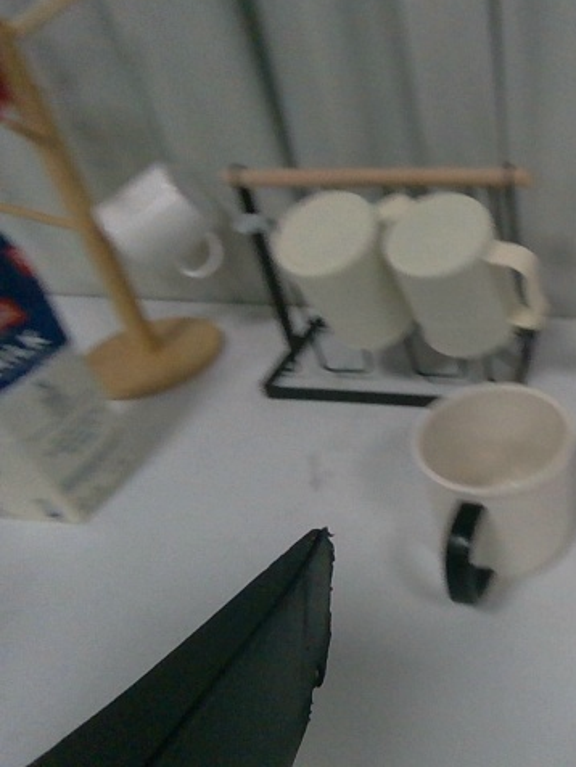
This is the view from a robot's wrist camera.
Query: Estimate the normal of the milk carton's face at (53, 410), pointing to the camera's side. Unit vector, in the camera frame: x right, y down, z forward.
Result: (0.87, 0.09, -0.48)
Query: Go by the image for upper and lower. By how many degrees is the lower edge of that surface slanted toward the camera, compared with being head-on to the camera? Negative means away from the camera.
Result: -8
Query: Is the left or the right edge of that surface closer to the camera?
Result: Left
